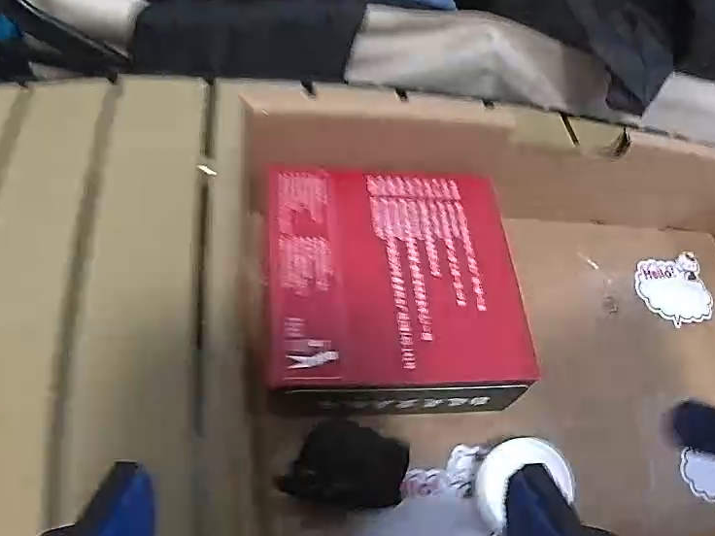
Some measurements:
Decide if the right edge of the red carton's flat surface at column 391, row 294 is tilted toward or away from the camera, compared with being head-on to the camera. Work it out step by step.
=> Normal (right, down, forward): x=0.19, y=-0.53, z=-0.83
Result: Away
